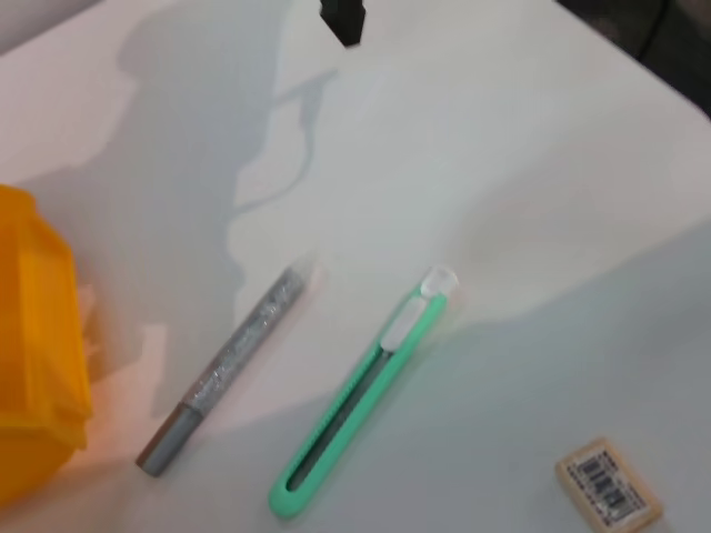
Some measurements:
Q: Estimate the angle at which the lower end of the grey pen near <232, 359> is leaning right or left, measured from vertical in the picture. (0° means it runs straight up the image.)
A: Left by 38 degrees
